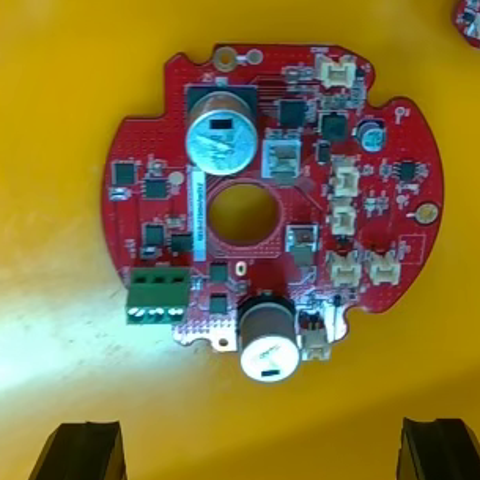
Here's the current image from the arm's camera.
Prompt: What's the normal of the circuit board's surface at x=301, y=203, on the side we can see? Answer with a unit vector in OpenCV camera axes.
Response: x=0.03, y=0.51, z=-0.86

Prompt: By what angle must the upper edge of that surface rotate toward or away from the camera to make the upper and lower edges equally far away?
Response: turn it 27 degrees away from the camera

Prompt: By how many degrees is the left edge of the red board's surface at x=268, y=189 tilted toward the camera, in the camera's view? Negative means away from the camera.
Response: 5

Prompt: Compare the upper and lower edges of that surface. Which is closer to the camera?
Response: the upper edge

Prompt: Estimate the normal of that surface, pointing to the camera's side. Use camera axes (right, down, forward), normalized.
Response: x=0.03, y=0.51, z=-0.86

